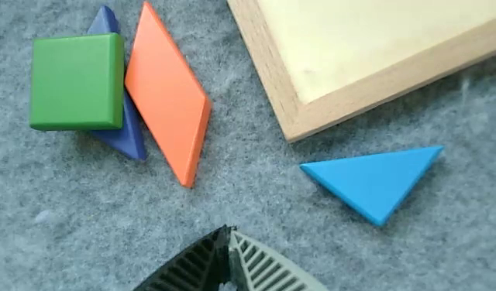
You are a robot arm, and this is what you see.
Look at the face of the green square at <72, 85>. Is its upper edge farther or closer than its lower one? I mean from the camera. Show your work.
Normal (right, down, forward): x=-0.18, y=-0.16, z=-0.97
Result: Farther
